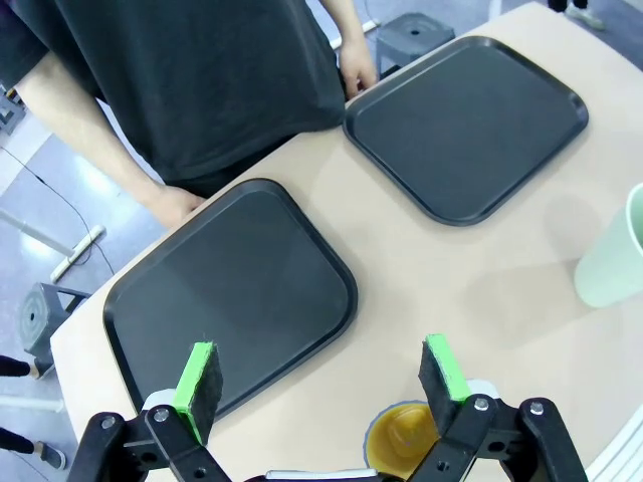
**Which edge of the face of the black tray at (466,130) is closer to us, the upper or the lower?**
Lower.

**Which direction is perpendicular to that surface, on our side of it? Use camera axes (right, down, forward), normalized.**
(-0.24, -0.39, -0.89)

